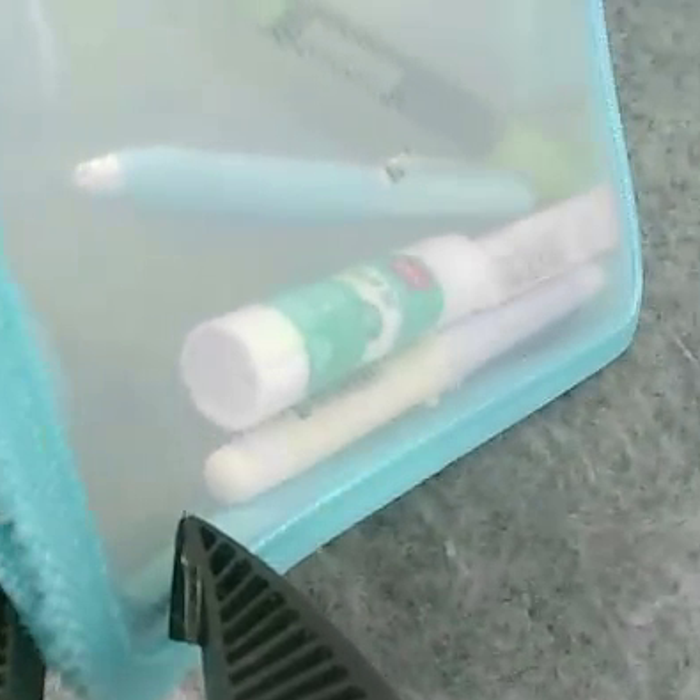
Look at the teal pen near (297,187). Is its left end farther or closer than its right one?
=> closer
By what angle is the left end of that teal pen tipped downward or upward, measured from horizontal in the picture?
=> up by 3°
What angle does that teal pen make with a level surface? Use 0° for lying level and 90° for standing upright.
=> 21°
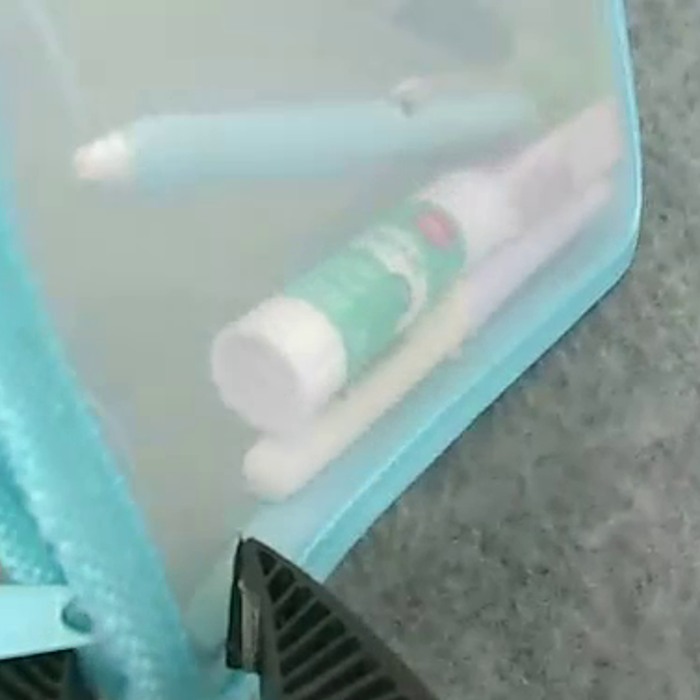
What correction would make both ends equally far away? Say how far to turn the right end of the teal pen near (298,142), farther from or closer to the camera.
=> turn it closer to the camera by 39°
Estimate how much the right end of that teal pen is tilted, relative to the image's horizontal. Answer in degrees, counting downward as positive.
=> -8
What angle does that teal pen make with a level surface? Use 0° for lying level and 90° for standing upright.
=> 17°
